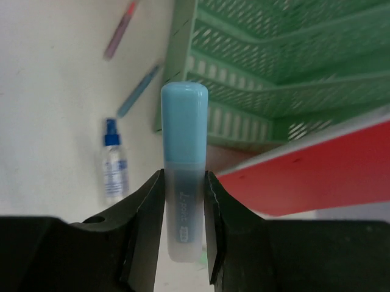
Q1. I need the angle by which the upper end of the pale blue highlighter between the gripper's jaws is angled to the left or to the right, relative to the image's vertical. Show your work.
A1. Ends: upper x=184, y=81; lower x=185, y=262
Result: 0 deg

